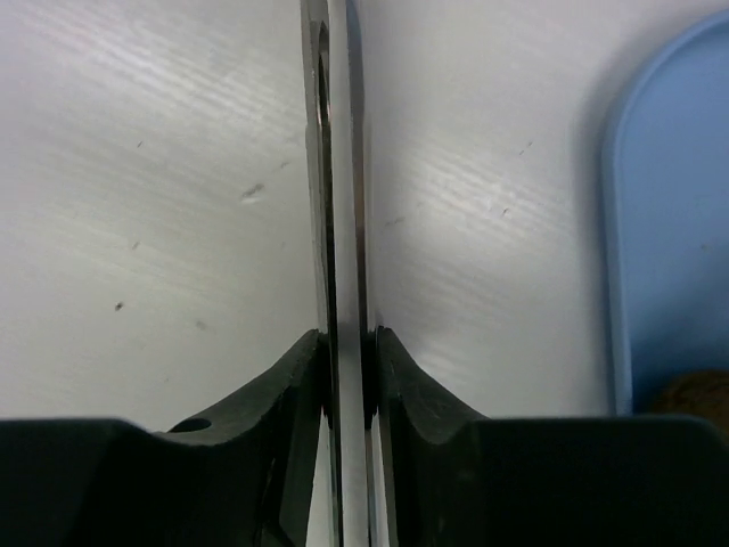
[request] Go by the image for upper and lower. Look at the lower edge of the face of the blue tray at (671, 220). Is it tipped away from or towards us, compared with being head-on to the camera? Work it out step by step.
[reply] Normal (right, down, forward): x=-0.01, y=0.30, z=-0.95
Result: Away
